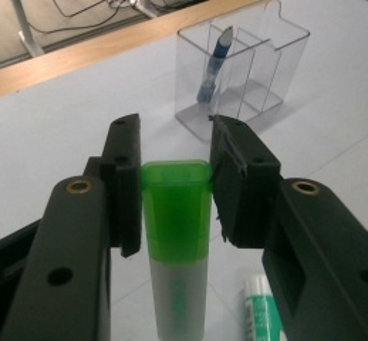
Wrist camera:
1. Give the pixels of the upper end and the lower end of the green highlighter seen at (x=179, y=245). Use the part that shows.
(x=175, y=161) and (x=183, y=340)
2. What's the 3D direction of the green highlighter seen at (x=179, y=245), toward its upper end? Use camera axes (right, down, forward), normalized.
(-0.03, -0.88, -0.47)
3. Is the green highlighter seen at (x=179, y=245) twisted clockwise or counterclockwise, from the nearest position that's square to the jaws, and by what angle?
4 degrees CCW
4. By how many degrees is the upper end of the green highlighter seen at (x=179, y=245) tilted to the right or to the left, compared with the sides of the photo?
3 degrees left
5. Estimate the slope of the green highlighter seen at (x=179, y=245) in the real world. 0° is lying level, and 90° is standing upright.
67 degrees
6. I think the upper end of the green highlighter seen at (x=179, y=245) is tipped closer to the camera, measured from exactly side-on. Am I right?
yes
